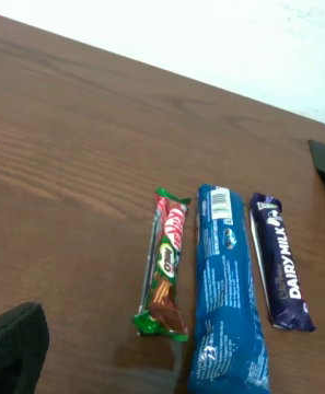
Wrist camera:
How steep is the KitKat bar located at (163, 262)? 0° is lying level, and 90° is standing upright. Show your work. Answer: Ends: upper (170, 189); lower (156, 340)
Axis, lower to upper (right, down, forward): [0.08, -0.65, 0.76]
Up: [0.22, -0.72, -0.66]
Result: 1°
